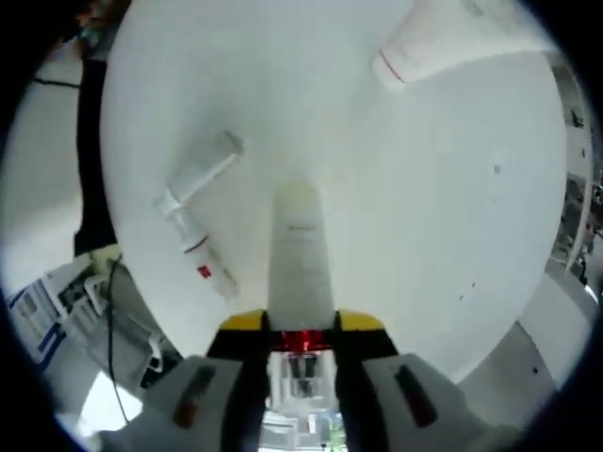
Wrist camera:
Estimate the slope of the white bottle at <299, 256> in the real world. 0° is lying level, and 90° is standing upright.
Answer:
62°
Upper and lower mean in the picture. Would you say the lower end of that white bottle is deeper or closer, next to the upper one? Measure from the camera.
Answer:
Closer
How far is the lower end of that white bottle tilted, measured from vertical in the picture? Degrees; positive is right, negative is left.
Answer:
2
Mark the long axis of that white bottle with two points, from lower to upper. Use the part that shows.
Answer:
<301, 330> and <296, 182>
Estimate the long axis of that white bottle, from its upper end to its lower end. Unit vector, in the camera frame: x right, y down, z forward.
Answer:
(0.04, 0.76, -0.65)
